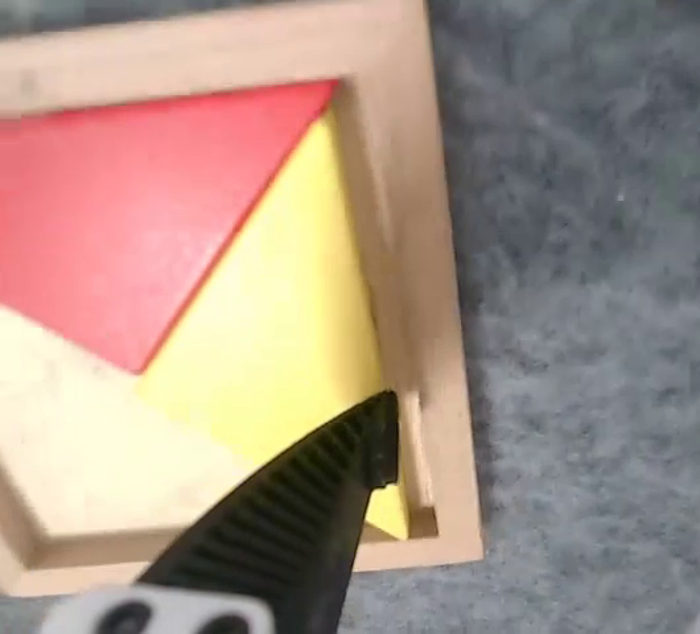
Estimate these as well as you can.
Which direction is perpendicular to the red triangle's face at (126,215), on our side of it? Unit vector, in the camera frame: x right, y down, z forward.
[-0.14, 0.48, -0.87]
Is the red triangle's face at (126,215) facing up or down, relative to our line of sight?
Down
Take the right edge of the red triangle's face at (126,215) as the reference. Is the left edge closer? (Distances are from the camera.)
No
